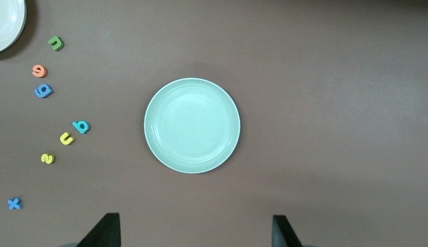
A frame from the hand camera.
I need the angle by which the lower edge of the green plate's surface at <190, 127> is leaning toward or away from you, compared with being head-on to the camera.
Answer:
5 deg away
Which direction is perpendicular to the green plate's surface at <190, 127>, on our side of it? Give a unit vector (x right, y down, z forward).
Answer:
(-0.04, 0.08, -1.00)
